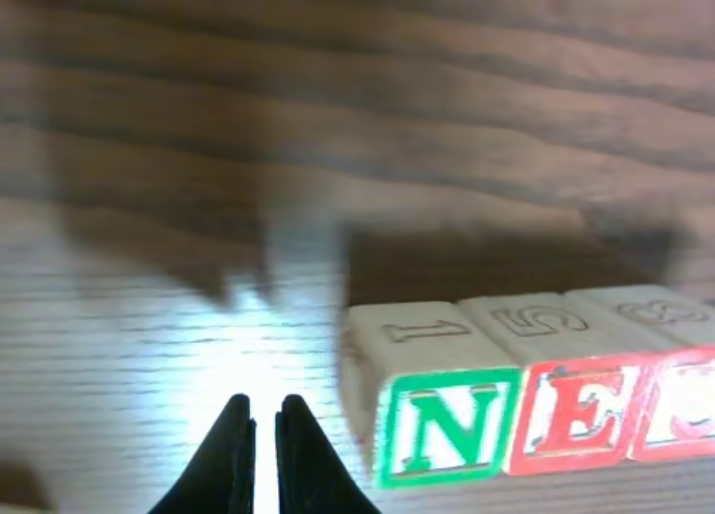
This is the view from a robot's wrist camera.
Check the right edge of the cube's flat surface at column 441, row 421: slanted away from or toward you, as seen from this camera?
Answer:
Away from me.
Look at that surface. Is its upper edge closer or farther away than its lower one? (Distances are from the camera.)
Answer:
Closer.
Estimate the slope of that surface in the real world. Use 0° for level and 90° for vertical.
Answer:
3°.
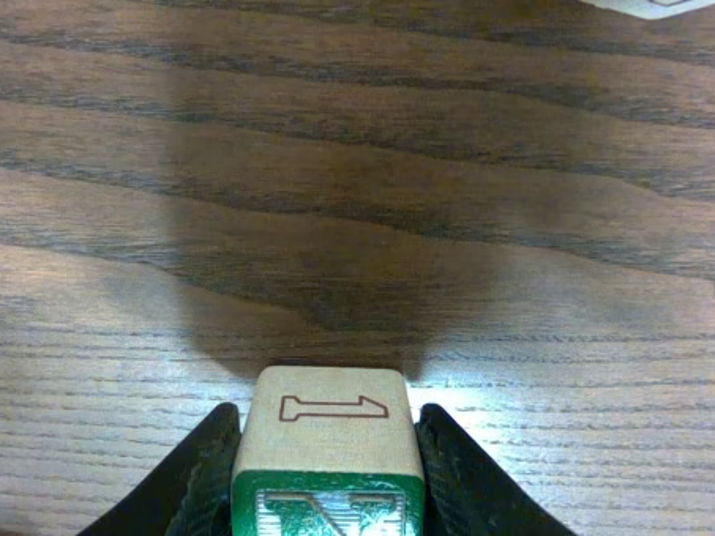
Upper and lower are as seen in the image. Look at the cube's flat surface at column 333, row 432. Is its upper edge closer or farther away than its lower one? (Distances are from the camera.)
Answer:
Farther away.
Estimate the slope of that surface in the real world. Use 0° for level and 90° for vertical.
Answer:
87°.
